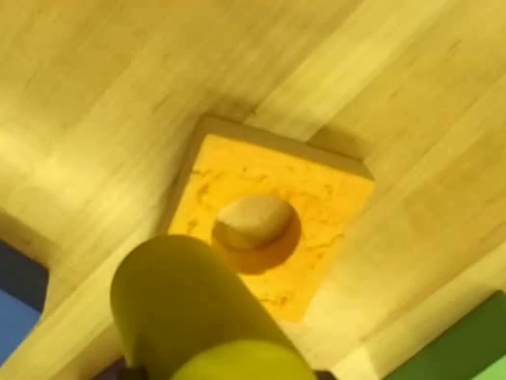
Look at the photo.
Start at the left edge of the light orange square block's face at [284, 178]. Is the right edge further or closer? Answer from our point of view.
Further

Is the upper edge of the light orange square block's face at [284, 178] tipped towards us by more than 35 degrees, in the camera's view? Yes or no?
No

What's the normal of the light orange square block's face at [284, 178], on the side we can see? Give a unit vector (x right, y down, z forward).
x=0.16, y=0.39, z=-0.91

